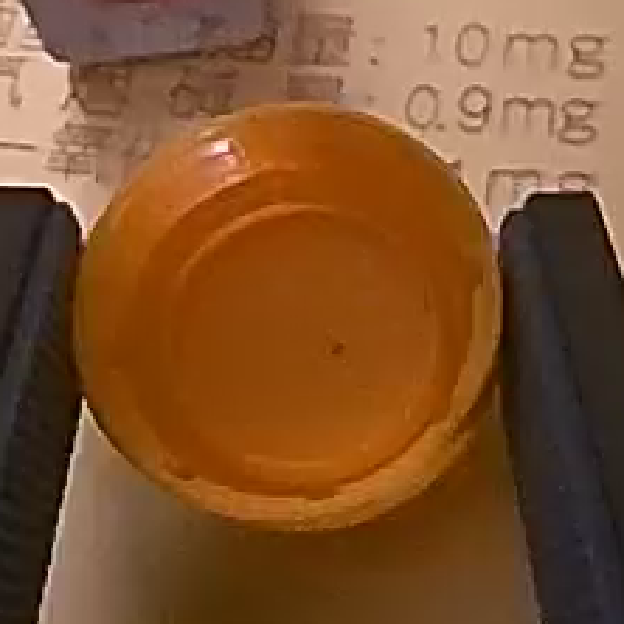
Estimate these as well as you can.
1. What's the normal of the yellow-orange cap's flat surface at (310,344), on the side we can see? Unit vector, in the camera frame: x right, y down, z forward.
[-0.12, -0.02, -0.99]
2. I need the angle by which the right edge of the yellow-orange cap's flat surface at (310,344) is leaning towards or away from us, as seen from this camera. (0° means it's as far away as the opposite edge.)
towards us by 7°
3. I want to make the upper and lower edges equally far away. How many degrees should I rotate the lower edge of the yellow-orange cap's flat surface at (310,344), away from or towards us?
0°
